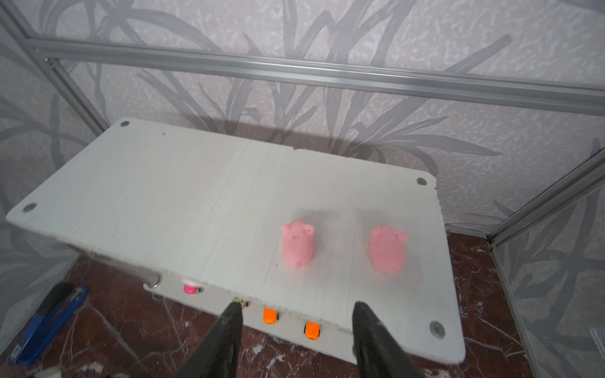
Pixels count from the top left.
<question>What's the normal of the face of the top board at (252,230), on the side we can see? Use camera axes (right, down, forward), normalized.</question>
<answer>(0.01, -0.62, -0.78)</answer>
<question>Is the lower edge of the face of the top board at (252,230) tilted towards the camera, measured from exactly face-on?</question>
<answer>Yes.</answer>
